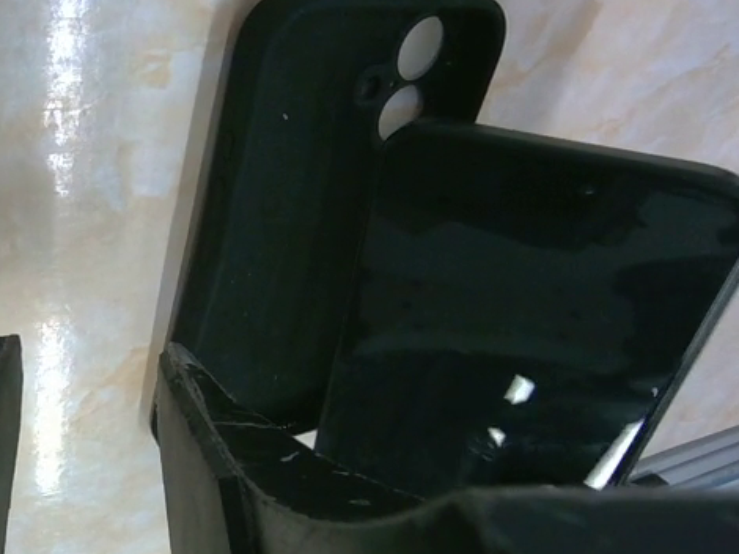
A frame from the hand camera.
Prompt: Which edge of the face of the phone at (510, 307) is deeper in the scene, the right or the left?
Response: left

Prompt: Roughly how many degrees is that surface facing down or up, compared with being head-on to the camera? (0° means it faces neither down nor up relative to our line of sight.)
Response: 23 degrees down

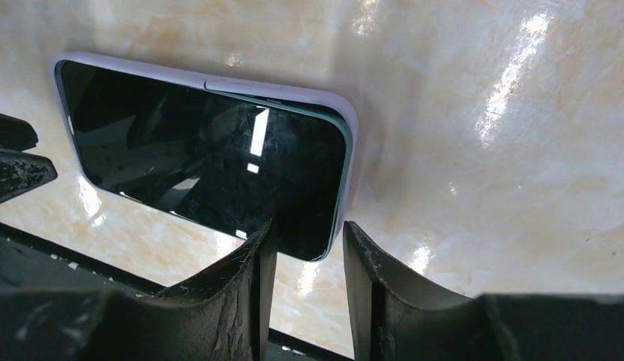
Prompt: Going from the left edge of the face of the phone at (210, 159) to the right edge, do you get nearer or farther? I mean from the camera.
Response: nearer

